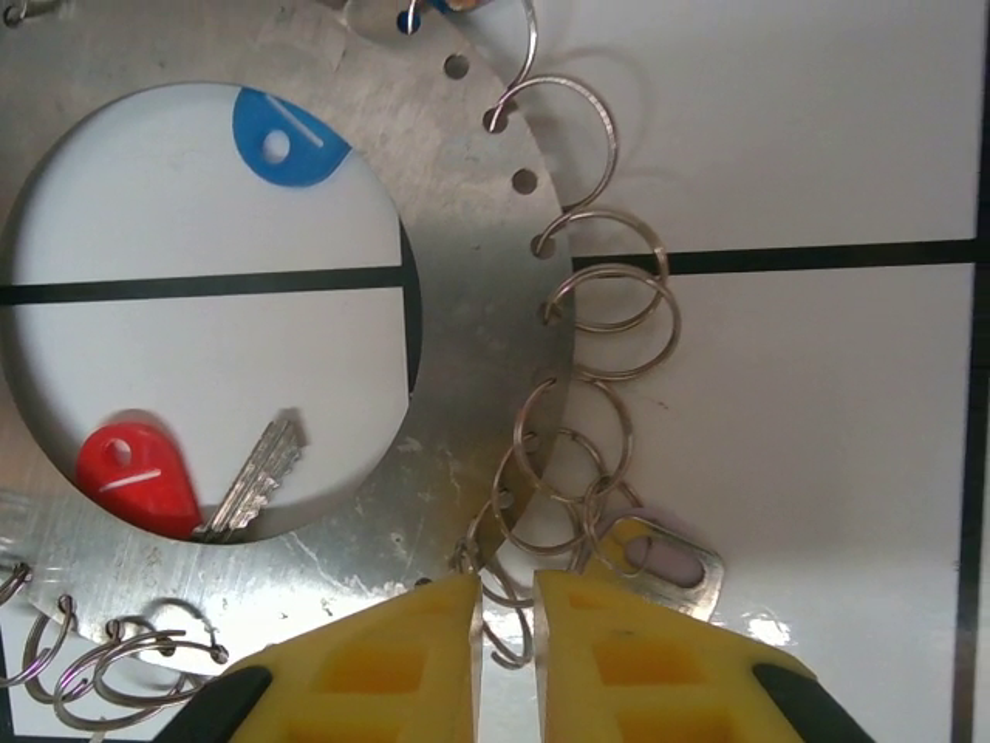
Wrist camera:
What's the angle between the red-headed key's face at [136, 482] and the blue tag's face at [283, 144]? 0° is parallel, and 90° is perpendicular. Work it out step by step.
Normal (right, down, forward): x=-0.05, y=0.05, z=-1.00
Other normal: x=-0.15, y=0.12, z=-0.98
Result: 7 degrees
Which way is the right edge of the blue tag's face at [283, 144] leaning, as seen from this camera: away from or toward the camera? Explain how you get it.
Normal (right, down, forward): x=-0.15, y=0.12, z=-0.98
Result: toward the camera
